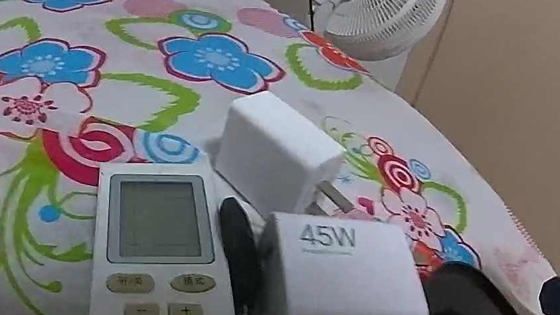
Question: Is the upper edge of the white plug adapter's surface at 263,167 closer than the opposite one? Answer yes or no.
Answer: Yes.

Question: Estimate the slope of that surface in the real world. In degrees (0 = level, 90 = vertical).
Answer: 88°.

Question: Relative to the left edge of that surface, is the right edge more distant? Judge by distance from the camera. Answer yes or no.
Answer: No.

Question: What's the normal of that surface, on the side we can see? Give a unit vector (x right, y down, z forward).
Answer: [-0.63, 0.30, -0.72]

